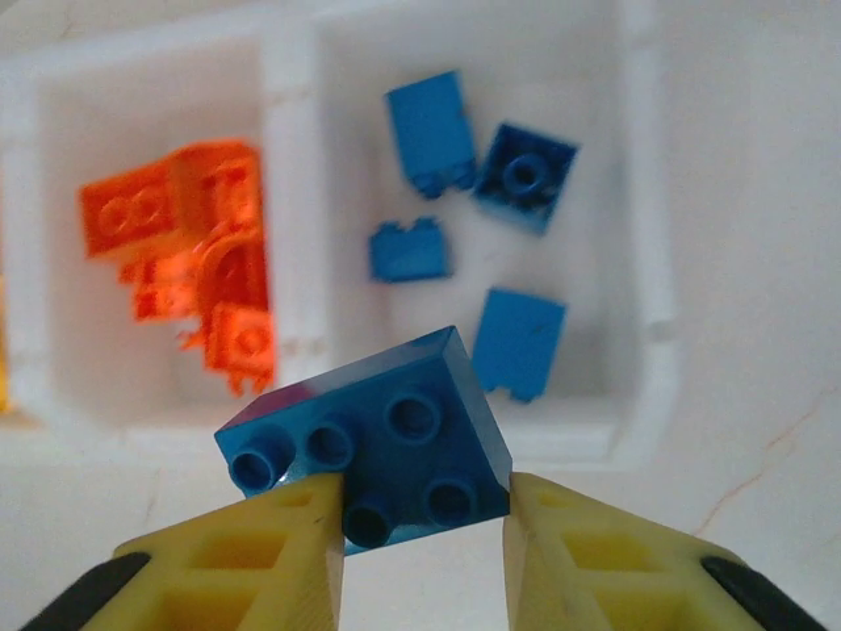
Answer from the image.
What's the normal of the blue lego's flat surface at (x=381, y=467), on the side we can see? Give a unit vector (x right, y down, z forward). [-0.15, 0.19, -0.97]
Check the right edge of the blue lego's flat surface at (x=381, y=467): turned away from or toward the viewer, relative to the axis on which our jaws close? toward the viewer
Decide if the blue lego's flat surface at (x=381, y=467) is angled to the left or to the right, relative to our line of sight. to the left
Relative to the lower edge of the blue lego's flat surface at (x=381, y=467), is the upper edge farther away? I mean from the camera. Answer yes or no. no
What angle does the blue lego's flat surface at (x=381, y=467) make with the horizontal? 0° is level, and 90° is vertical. 11 degrees
